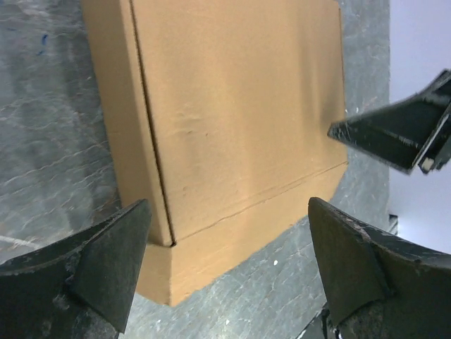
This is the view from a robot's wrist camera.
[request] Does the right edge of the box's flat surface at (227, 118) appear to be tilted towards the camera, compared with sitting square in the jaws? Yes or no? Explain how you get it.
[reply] Normal (right, down, forward): [0.67, 0.07, -0.74]
Line between the fingertips: [1.00, -0.01, -0.01]
Result: no
